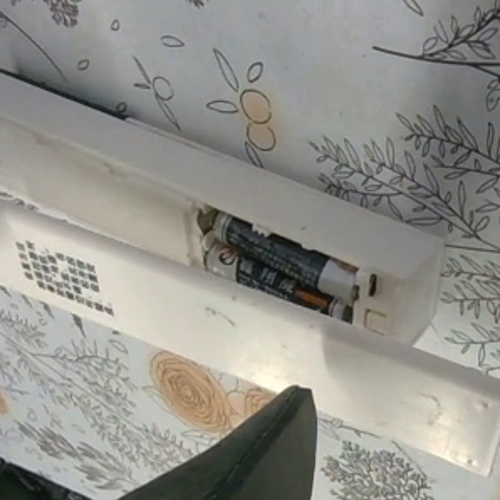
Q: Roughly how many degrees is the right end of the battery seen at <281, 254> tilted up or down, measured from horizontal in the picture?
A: Down by 25°.
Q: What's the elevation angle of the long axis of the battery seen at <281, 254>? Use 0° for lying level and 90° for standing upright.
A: 2°.
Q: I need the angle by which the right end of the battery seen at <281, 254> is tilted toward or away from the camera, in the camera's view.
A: Toward the camera by 30°.
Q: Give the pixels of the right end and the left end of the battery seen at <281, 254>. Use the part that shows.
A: <359, 290> and <200, 217>
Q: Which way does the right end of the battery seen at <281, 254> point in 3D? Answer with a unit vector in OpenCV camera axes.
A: (0.77, 0.36, -0.53)
